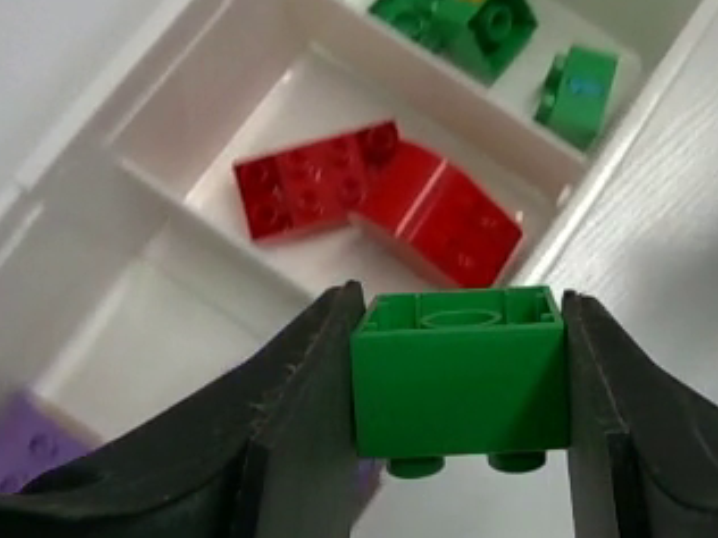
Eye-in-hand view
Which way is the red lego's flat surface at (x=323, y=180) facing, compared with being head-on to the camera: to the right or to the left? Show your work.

Normal (right, down, forward): x=-0.11, y=-0.10, z=-0.99
Result: left

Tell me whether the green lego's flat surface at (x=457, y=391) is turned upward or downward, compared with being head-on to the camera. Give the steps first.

Normal (right, down, forward): x=-0.13, y=0.17, z=-0.98
Result: down

